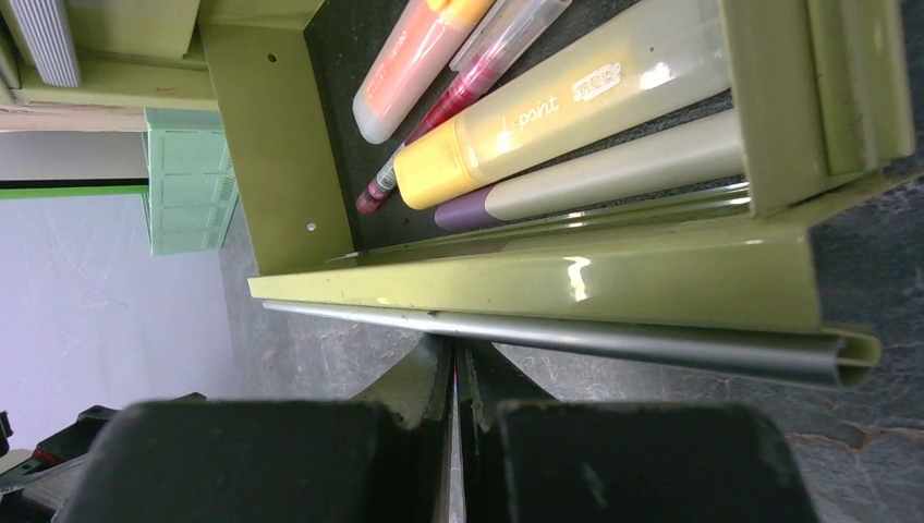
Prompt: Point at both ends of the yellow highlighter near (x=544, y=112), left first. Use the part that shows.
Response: (x=396, y=186) and (x=724, y=24)

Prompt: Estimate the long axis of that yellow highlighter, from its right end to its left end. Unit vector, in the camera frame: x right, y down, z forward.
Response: [-0.60, 0.12, 0.79]

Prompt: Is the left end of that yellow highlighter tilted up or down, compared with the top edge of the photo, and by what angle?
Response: Down by 26°.

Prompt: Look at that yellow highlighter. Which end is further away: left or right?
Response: Left.

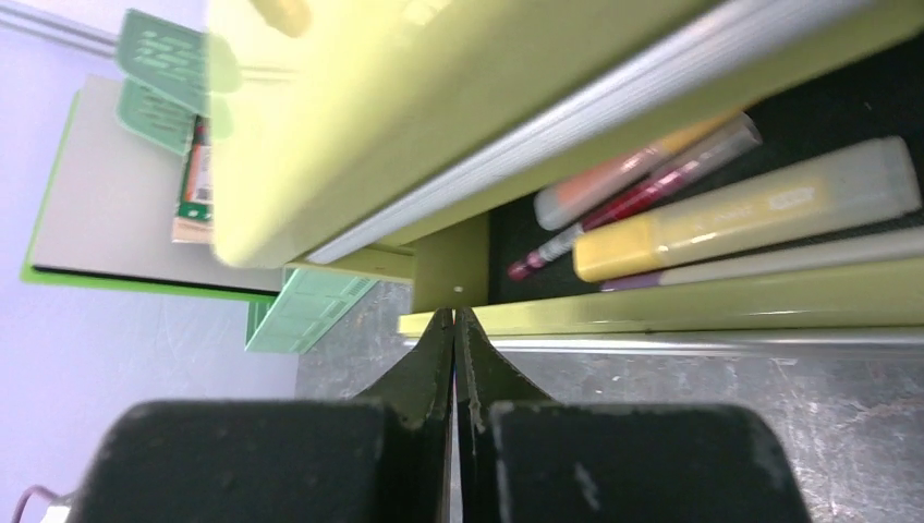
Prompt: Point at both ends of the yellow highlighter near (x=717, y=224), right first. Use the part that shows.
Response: (x=914, y=170) and (x=573, y=263)

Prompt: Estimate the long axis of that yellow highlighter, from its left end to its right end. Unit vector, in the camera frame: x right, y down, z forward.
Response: [0.63, -0.22, -0.74]

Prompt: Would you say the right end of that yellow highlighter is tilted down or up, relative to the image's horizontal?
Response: Up.

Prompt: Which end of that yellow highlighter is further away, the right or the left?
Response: Left.

